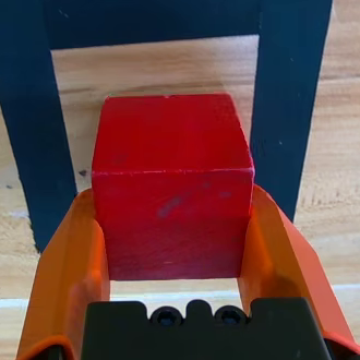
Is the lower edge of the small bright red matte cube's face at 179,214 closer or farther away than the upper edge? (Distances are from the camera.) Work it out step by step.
Normal (right, down, forward): [0.04, 0.56, -0.83]
Result: Farther away.
